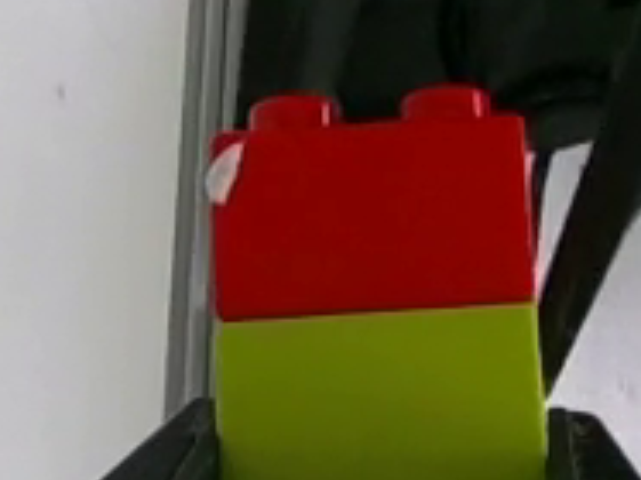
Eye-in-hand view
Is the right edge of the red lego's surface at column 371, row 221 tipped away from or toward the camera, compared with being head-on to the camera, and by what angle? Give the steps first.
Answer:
Normal (right, down, forward): [-0.10, -0.26, -0.96]
Result: 3 degrees toward
